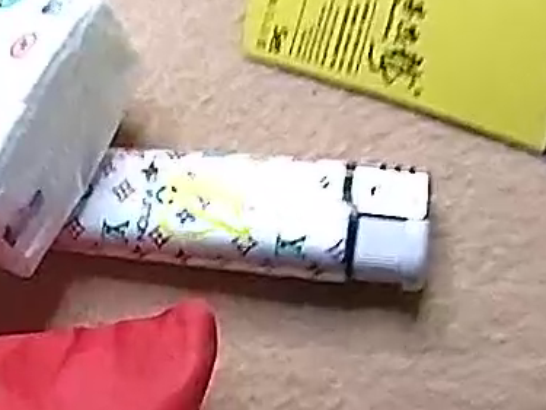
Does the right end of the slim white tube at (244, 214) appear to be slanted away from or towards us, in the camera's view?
Towards us.

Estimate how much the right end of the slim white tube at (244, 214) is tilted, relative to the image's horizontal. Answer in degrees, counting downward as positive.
6

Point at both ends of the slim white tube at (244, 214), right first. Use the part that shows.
(428, 237) and (59, 196)

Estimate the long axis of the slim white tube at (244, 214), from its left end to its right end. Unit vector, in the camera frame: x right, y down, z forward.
(0.96, 0.09, -0.25)

